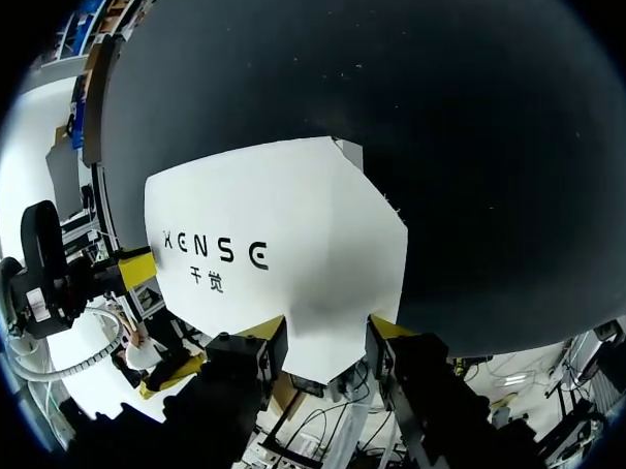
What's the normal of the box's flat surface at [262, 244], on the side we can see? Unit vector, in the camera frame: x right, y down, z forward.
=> [-0.41, 0.21, -0.89]
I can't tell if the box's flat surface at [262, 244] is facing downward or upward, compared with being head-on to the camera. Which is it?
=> Downward.
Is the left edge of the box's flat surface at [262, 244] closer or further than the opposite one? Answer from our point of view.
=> Further.
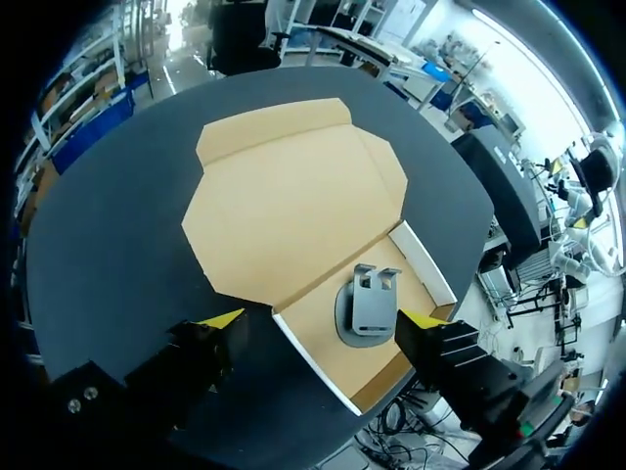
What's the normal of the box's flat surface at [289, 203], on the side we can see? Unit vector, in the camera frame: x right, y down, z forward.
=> [0.45, -0.08, -0.89]
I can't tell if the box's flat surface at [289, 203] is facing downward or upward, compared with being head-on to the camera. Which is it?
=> Upward.
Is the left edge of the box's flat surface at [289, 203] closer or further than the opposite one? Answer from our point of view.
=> Closer.
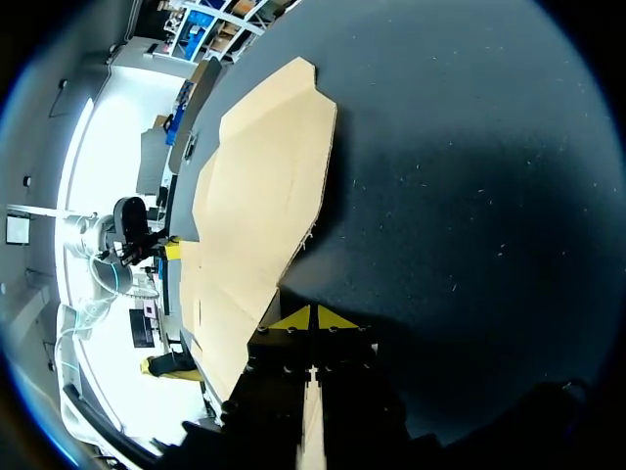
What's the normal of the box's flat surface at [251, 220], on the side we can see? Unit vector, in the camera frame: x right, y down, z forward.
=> [-0.70, -0.08, -0.71]
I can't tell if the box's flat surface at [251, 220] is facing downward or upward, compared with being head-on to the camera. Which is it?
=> Upward.
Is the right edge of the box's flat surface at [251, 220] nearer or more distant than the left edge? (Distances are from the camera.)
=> Nearer.
